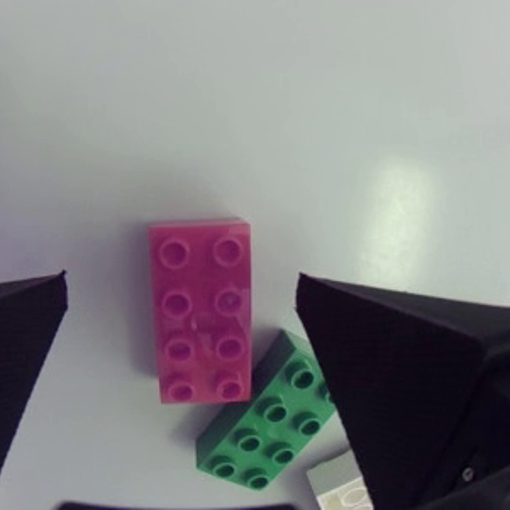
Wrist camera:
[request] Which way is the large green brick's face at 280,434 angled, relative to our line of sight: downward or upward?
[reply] Downward.
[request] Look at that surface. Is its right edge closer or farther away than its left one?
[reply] Farther away.
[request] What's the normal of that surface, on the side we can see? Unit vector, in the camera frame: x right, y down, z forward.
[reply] (0.14, 0.17, -0.97)
